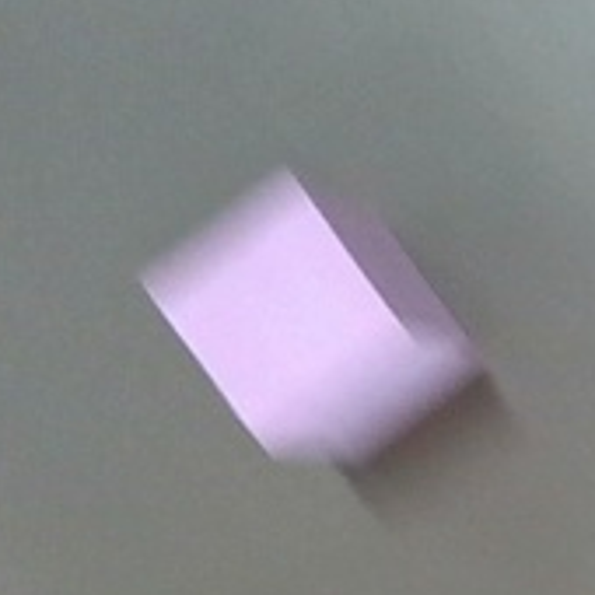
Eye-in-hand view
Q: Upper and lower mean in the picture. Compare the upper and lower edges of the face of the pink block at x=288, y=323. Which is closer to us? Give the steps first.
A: Normal (right, down, forward): x=-0.47, y=-0.15, z=-0.87
Result: The lower edge.
